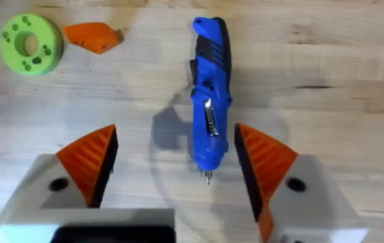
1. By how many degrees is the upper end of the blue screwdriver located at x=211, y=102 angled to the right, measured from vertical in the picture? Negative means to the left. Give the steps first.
Ends: upper x=214, y=16; lower x=207, y=183
Result: 3
